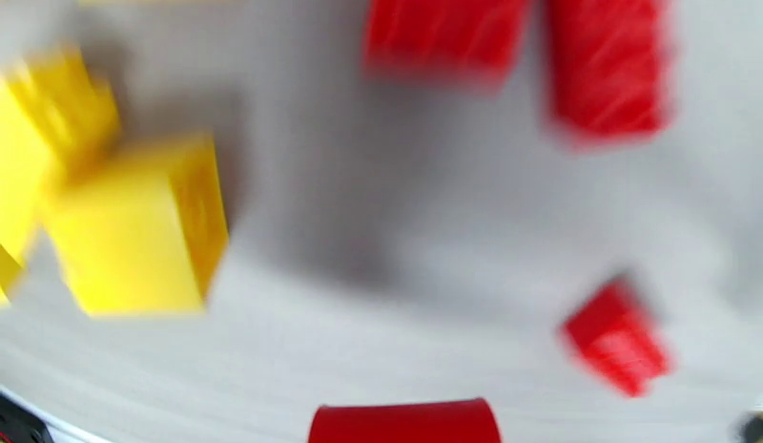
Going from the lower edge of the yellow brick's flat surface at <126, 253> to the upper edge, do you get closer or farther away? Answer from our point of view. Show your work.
Normal (right, down, forward): [0.20, 0.42, -0.88]
Result: closer
